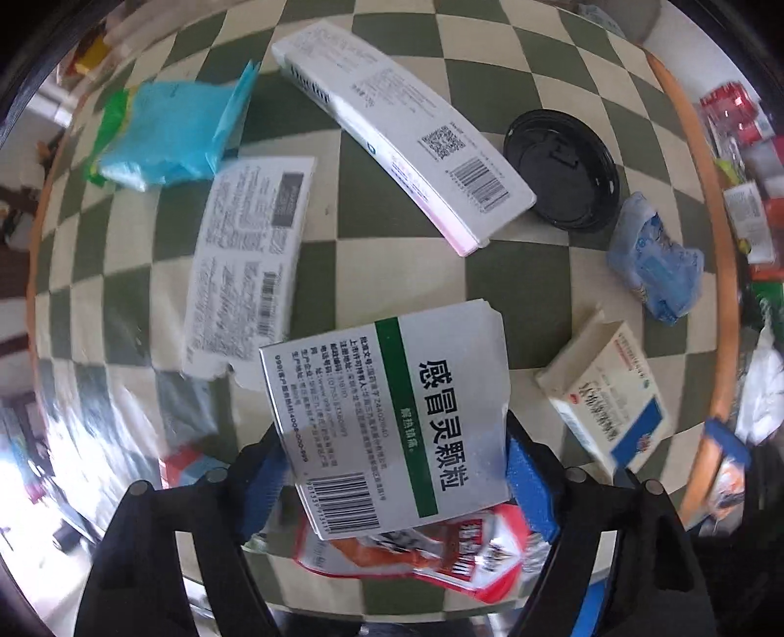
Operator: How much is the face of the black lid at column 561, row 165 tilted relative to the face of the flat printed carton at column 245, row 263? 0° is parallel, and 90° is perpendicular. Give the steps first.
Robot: Normal (right, down, forward): x=-0.04, y=0.11, z=-0.99
Other normal: x=-0.02, y=0.02, z=-1.00
Result: 5°
